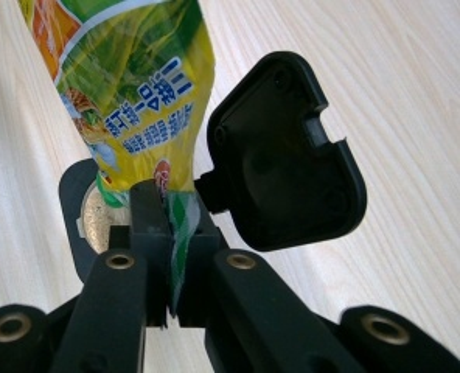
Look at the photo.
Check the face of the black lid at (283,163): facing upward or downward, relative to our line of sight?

Downward.

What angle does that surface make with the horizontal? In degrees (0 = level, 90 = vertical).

80°.

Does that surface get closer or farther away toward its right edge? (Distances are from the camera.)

Closer.

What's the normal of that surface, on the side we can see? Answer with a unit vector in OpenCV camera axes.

(-0.84, 0.18, -0.52)

